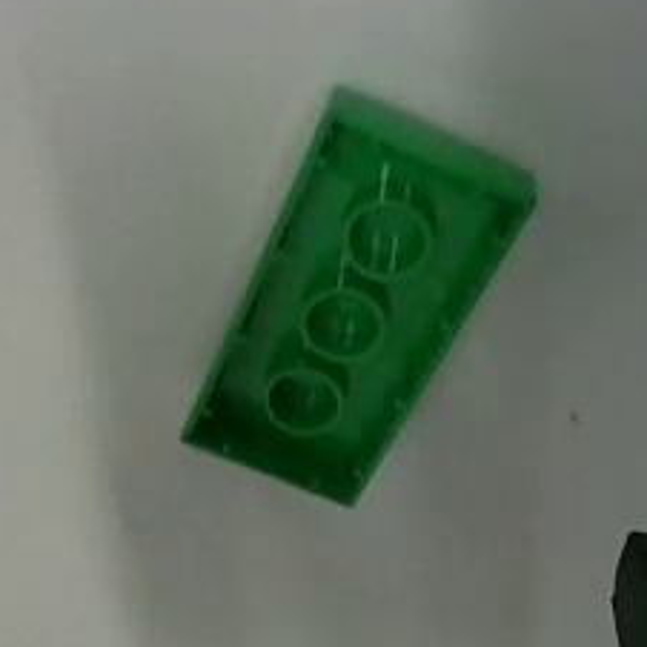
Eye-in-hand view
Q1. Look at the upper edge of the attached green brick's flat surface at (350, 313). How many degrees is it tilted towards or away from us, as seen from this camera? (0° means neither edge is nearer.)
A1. Towards by 22°

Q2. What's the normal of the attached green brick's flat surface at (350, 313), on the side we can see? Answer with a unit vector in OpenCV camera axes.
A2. (-0.18, 0.39, -0.91)

